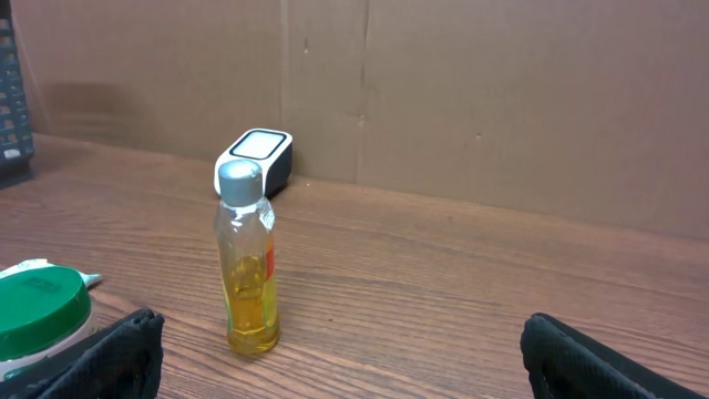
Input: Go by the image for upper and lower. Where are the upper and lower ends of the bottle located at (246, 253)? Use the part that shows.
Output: (239, 160) and (255, 353)
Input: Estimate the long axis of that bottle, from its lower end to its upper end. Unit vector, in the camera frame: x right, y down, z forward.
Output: [0.03, -0.94, -0.34]
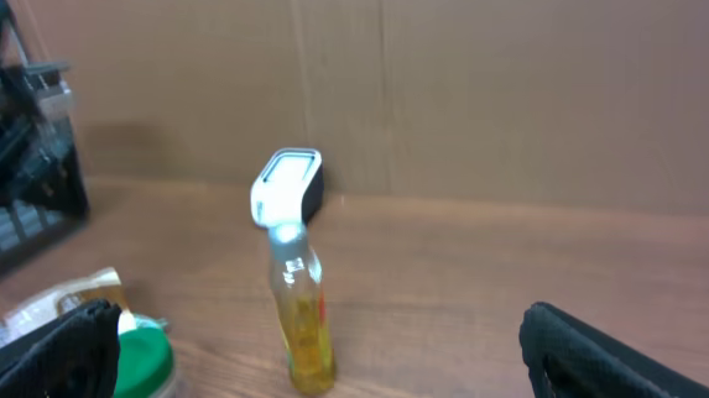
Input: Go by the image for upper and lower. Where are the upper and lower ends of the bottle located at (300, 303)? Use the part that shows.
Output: (284, 222) and (318, 394)
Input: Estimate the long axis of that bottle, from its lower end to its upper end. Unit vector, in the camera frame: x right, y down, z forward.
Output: [-0.12, -0.92, -0.38]
